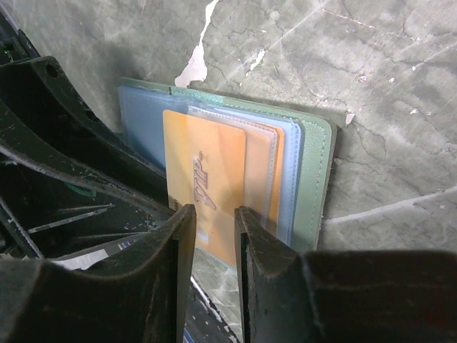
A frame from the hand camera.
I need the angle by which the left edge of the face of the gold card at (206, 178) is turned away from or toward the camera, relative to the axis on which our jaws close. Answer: away by 37 degrees
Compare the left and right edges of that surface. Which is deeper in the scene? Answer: left
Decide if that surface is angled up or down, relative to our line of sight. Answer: down
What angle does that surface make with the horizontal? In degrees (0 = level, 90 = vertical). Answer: 6 degrees
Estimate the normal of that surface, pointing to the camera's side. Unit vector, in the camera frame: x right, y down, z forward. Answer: [-0.60, 0.34, -0.72]
